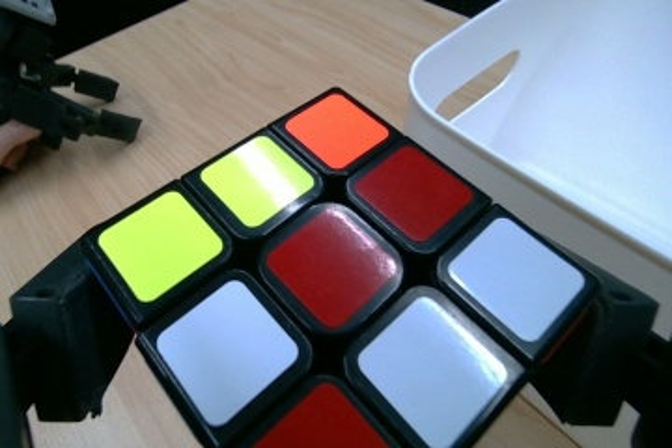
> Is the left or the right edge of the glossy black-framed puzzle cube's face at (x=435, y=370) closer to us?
Left.
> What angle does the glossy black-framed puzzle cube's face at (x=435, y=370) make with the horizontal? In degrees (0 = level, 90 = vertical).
9 degrees.
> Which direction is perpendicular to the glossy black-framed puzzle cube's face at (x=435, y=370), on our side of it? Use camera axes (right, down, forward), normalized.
[0.13, -0.48, -0.87]
